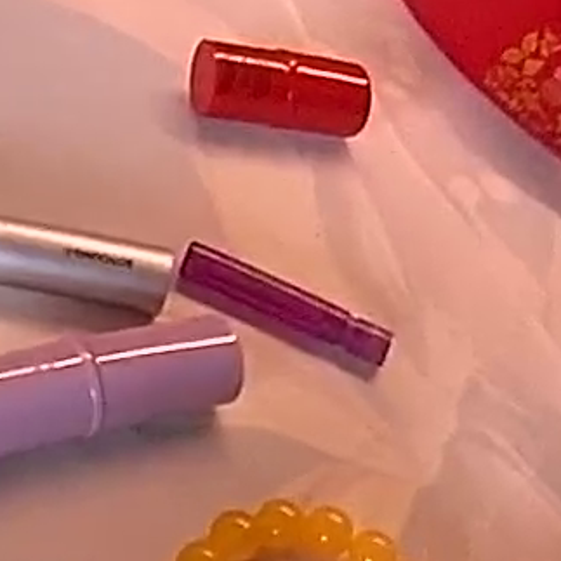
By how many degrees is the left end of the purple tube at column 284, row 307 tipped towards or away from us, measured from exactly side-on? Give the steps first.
Ends: left column 179, row 262; right column 387, row 355
Axis, right to left (right, down, forward): (-0.92, -0.39, -0.04)
Result: towards by 3 deg
